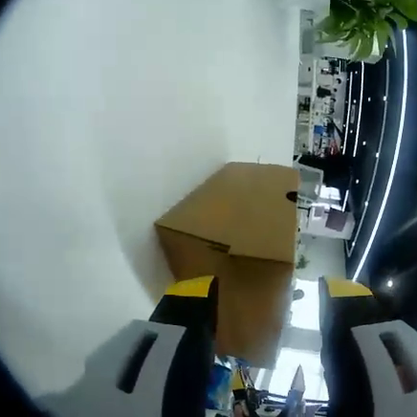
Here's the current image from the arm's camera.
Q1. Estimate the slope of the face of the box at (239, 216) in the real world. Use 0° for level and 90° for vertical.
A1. 89 degrees

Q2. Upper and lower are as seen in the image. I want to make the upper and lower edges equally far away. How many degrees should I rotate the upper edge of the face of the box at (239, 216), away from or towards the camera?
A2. turn it towards the camera by 56 degrees

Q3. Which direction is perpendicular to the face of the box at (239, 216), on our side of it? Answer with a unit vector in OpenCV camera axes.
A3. x=-0.15, y=-0.85, z=-0.51

